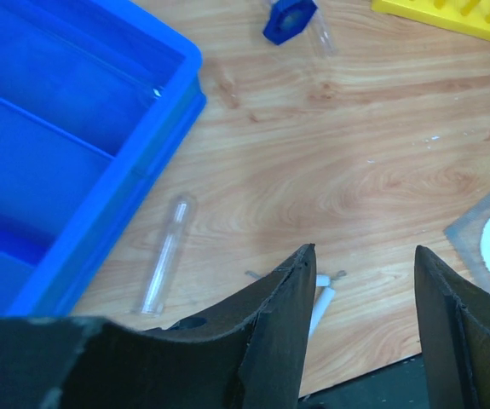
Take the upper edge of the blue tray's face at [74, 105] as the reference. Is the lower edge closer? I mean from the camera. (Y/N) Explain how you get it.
Normal (right, down, forward): [-0.01, -0.10, -1.00]
Result: Y

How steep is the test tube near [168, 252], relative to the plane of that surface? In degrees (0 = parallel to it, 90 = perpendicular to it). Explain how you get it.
Ends: lower [149, 314]; upper [185, 194]
Axis, upper to lower (right, down, forward): [-0.26, 0.96, -0.09]
Other normal: [-0.01, -0.10, -1.00]
Result: 0°

